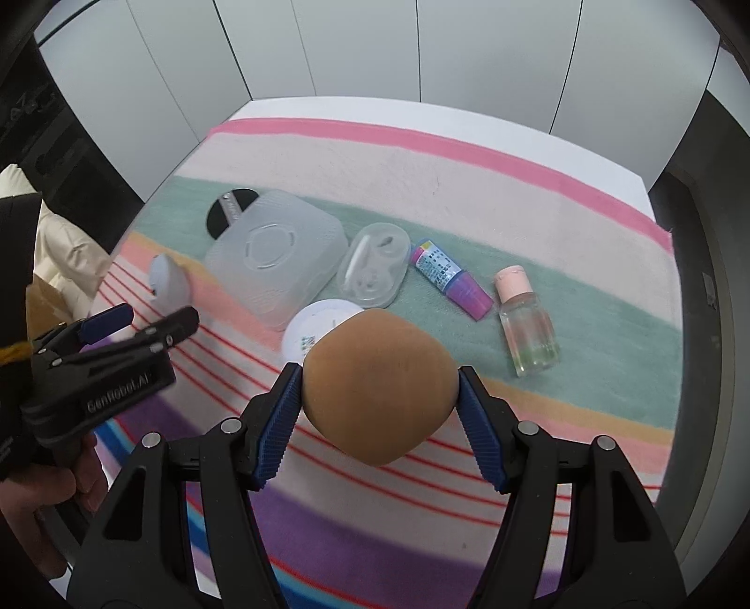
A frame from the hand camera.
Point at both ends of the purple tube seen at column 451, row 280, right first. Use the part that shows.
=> column 486, row 313 and column 414, row 247
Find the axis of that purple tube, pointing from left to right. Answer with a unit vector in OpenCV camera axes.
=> x=0.69, y=0.69, z=-0.23
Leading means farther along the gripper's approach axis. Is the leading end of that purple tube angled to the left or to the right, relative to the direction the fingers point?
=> Left.
